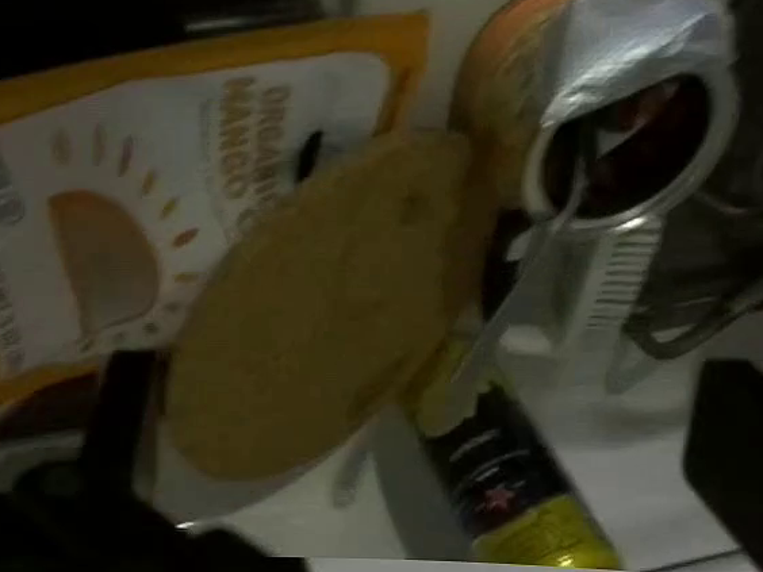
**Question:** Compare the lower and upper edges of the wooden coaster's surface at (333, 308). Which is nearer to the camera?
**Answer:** upper

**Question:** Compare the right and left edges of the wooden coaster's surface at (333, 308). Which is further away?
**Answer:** right

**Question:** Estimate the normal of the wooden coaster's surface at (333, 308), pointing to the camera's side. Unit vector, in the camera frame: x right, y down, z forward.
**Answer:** [0.69, 0.54, -0.48]

